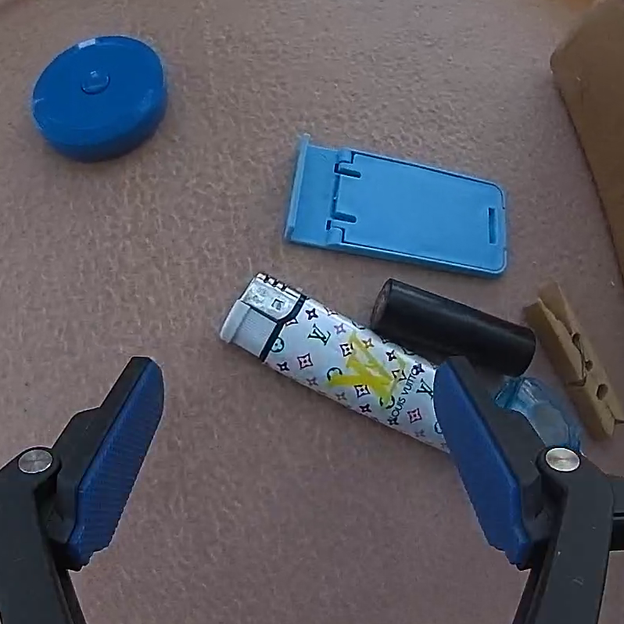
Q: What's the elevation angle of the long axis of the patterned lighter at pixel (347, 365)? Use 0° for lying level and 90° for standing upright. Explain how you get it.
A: Ends: left (237, 299); right (457, 428)
Axis, right to left (right, down, forward): x=-0.85, y=-0.52, z=-0.03
Up: x=0.15, y=-0.21, z=-0.97
Result: 1 degree.
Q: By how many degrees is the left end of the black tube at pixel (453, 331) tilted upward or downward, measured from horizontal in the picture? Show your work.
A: Ends: left (373, 306); right (533, 356)
Result: Up by 17 degrees.
